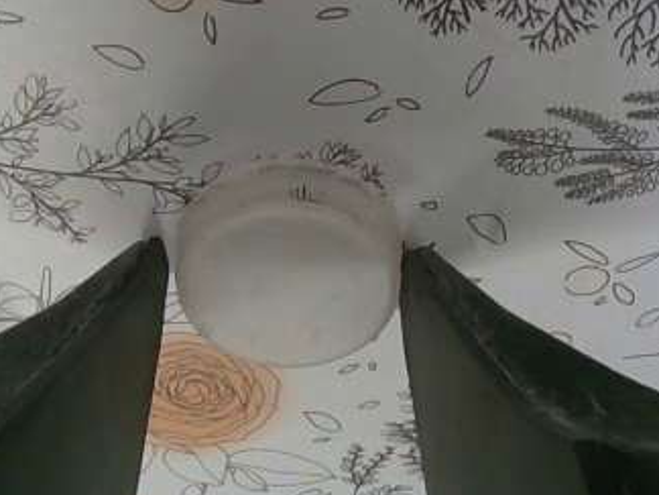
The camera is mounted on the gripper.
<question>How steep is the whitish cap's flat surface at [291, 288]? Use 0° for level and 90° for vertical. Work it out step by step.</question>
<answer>Normal (right, down, forward): x=0.03, y=0.59, z=-0.81
Up: x=0.02, y=0.67, z=-0.74
Result: 6 degrees</answer>
